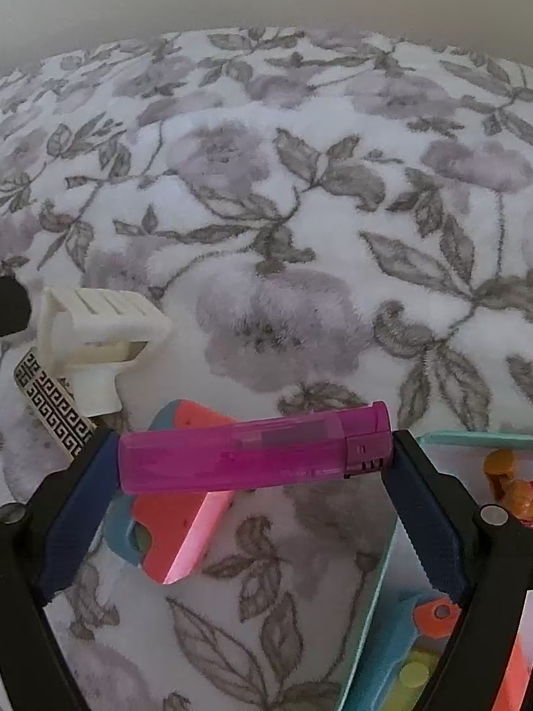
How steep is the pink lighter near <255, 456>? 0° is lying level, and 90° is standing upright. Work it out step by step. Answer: Ends: left <118, 468>; right <391, 434>
Axis, right to left (right, down, forward): [-0.99, 0.15, 0.07]
Up: [-0.16, -0.33, -0.93]
Result: 3°
